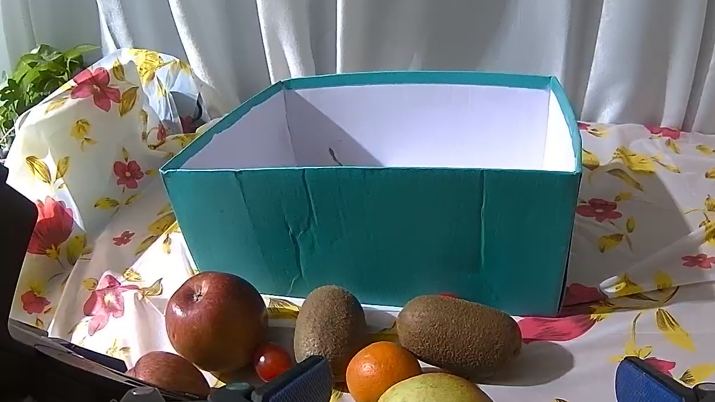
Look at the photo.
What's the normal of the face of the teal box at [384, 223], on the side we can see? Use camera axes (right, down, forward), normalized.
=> [-0.29, 0.53, -0.80]
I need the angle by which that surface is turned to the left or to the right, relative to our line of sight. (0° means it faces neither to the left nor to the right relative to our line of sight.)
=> Left by 17°.
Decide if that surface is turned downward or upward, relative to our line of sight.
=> Down.
